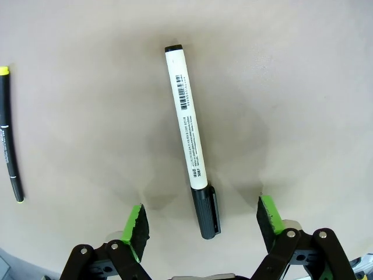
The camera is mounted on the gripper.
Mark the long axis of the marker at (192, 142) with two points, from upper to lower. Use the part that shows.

(172, 45) and (210, 238)

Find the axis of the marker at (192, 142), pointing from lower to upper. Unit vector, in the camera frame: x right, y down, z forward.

[-0.19, -0.92, -0.33]

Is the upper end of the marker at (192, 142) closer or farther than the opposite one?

Closer

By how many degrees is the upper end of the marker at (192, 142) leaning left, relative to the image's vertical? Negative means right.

11

